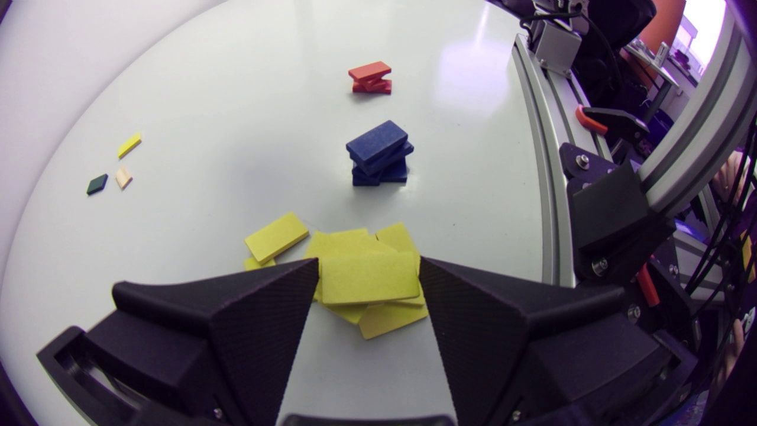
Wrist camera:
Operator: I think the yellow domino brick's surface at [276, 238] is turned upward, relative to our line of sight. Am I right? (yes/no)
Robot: yes
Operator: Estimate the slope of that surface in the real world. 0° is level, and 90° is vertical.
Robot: 6°
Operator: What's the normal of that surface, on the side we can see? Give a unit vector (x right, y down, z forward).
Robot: [0.12, -0.54, -0.83]
